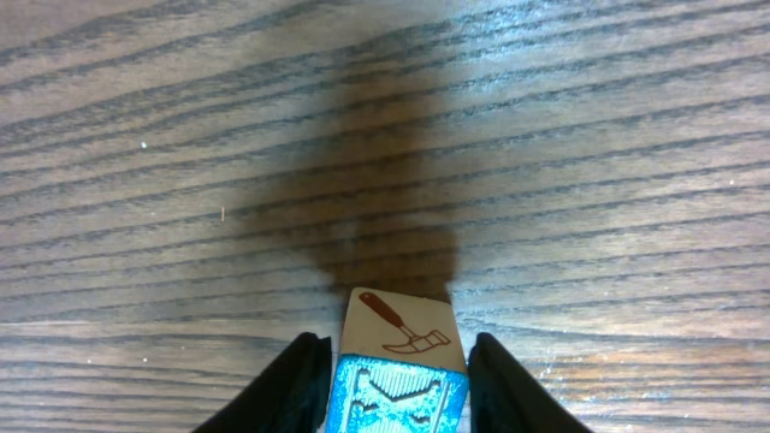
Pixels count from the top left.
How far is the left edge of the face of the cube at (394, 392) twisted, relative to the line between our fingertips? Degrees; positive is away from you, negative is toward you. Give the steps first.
Normal (right, down, forward): [0.03, 0.08, -1.00]
Line between the fingertips: [1.00, 0.01, 0.00]
Result: -2
